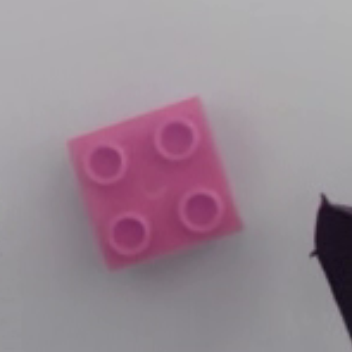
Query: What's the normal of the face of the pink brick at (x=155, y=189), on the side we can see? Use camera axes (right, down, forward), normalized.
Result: [-0.03, 0.04, -1.00]
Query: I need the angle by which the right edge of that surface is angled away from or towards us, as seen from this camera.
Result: Towards by 4°
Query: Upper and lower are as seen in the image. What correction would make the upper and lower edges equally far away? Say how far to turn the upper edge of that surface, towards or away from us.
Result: Turn it away from us by 4°
